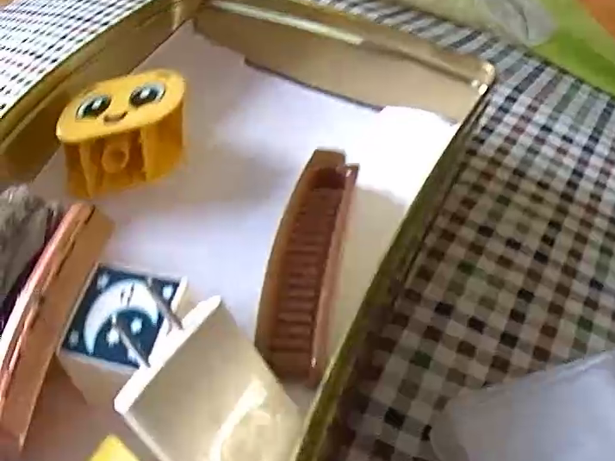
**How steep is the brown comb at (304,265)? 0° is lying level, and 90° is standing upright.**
0°

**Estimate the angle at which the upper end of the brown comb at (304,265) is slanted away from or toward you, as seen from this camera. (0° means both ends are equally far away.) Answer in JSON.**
{"direction": "away", "degrees": 42}

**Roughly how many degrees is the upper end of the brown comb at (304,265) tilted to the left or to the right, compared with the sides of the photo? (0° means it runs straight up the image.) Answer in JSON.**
{"direction": "right", "degrees": 12}

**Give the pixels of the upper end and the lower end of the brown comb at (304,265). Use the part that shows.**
(334,151) and (285,382)

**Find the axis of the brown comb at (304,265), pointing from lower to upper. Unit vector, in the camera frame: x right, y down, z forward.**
[0.17, -0.71, 0.69]

